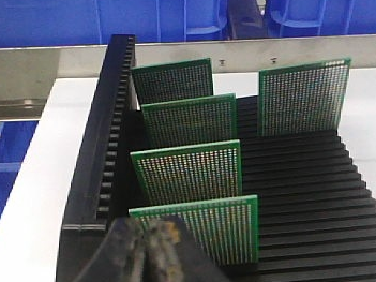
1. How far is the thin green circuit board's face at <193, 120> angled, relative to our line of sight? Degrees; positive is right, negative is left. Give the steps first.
Normal (right, down, forward): [0.12, 0.71, -0.69]
Result: 10
